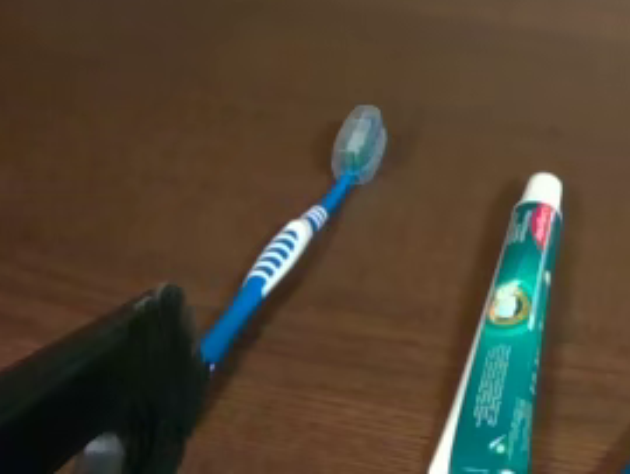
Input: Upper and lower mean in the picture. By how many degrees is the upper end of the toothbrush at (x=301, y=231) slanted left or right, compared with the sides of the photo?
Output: right by 38 degrees
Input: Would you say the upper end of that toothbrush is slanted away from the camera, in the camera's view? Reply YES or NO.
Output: YES
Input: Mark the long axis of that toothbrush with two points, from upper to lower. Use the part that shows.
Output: (x=390, y=117) and (x=199, y=361)
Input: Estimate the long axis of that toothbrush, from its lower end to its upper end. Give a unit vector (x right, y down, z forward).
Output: [0.46, -0.64, 0.61]
